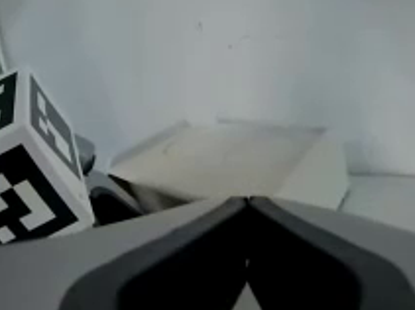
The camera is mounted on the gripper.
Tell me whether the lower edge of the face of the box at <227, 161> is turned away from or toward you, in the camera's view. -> Toward me.
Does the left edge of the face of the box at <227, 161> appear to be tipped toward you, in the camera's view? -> No.
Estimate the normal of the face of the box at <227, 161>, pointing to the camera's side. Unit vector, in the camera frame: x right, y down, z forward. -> x=-0.30, y=-0.85, z=-0.43
